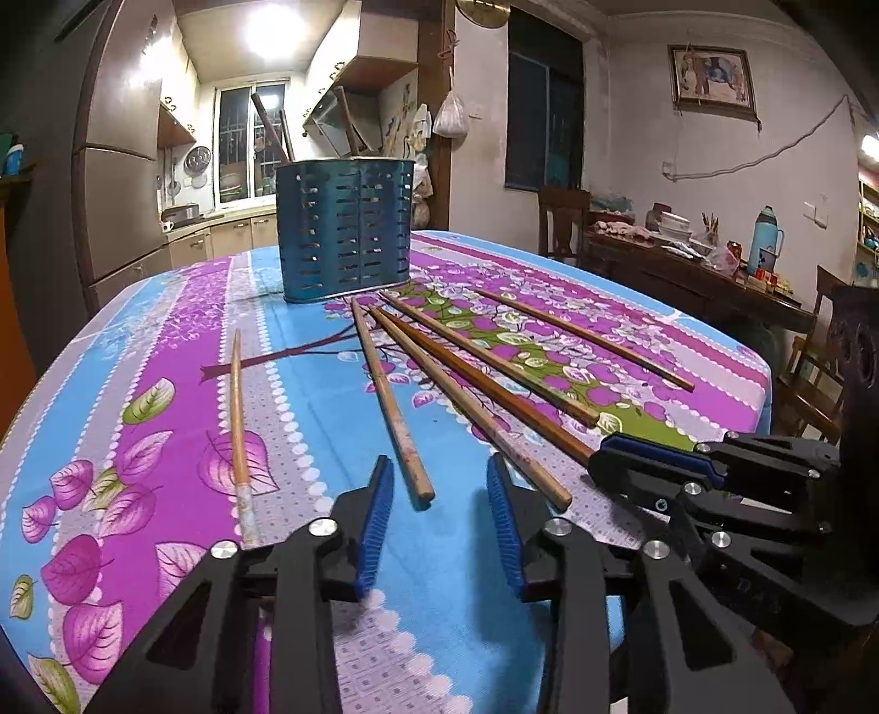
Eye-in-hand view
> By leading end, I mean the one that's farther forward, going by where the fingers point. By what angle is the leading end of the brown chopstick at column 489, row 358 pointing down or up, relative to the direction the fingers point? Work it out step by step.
Ends: left column 380, row 295; right column 596, row 424
Axis, right to left (right, down, forward): (-0.59, -0.40, 0.70)
Fingers: (-0.02, -0.22, 0.98)
Result: 17 degrees up
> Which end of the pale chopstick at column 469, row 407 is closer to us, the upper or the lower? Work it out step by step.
Ends: lower column 568, row 507; upper column 370, row 307
Axis, upper to lower (right, down, forward): (0.48, 0.44, -0.76)
Result: lower
